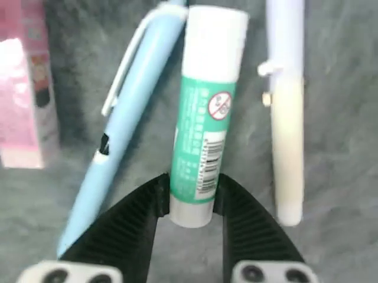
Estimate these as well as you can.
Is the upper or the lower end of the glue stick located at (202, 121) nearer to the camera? upper
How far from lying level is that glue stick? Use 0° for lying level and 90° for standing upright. 3 degrees
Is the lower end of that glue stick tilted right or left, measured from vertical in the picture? left
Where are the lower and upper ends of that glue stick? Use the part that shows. (186, 227) and (220, 7)
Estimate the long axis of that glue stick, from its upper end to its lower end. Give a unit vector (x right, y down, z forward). (-0.13, 0.93, 0.35)
